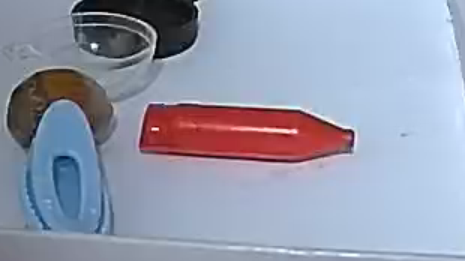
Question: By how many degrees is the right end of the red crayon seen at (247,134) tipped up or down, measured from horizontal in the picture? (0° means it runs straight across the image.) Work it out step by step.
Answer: Ends: right (355,141); left (140,129)
Result: 3° down

